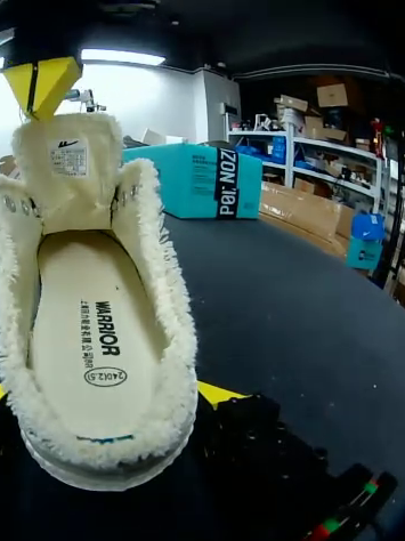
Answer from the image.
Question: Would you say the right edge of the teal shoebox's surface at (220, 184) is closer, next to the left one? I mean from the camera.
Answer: No

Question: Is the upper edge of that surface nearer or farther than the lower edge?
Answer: Nearer

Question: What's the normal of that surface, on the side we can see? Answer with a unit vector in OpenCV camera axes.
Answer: [0.56, 0.43, -0.71]

